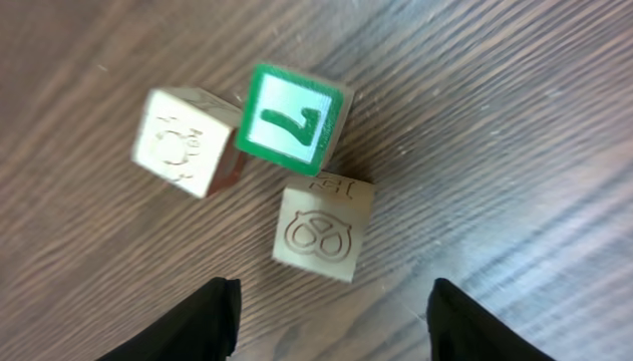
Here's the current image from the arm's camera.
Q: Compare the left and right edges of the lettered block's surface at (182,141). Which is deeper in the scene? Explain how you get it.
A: Normal (right, down, forward): [-0.20, 0.26, -0.94]
Result: the left edge
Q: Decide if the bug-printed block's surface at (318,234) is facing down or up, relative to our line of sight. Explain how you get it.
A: Normal (right, down, forward): [-0.23, 0.25, -0.94]
Result: down
